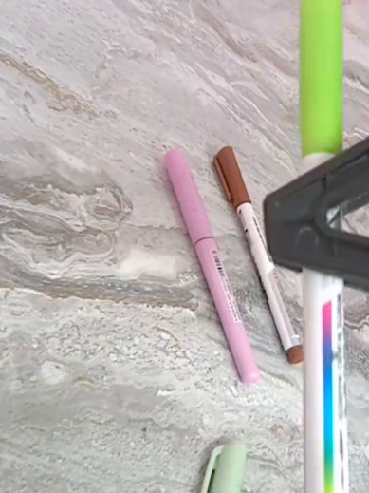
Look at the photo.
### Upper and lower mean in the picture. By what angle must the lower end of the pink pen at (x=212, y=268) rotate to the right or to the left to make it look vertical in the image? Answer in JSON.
{"turn": "left", "degrees": 19}

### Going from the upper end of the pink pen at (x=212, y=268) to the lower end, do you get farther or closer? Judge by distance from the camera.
Closer

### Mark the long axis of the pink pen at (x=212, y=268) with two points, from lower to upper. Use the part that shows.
(x=252, y=384) and (x=171, y=149)

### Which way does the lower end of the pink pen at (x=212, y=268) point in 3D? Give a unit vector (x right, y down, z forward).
(0.30, 0.86, -0.41)

